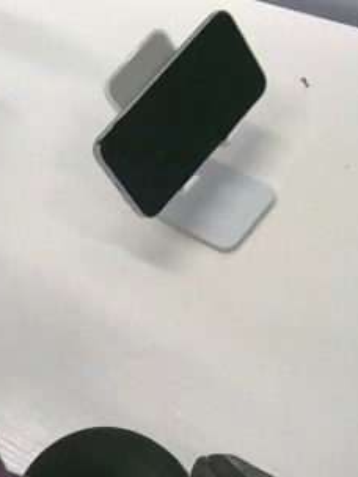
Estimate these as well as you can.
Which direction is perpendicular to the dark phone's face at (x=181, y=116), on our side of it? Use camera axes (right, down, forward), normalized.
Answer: (0.65, 0.08, -0.76)
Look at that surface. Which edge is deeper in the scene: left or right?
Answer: right
